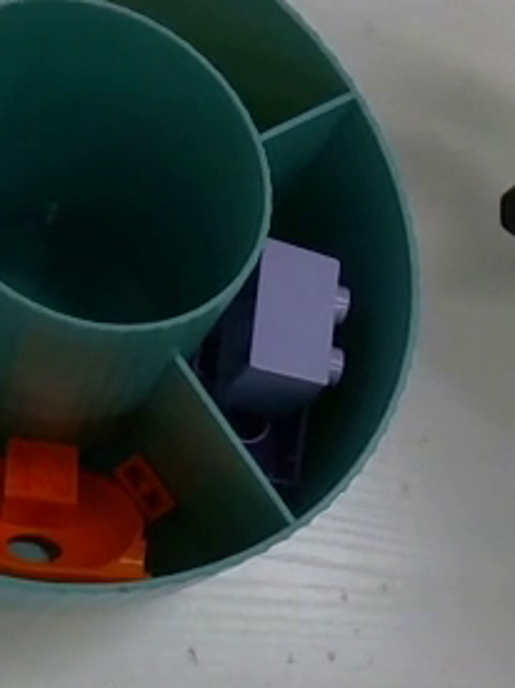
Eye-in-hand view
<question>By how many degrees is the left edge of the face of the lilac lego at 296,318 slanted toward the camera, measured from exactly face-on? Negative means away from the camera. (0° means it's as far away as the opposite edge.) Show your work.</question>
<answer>Normal (right, down, forward): x=0.30, y=-0.30, z=-0.90
Result: 21</answer>
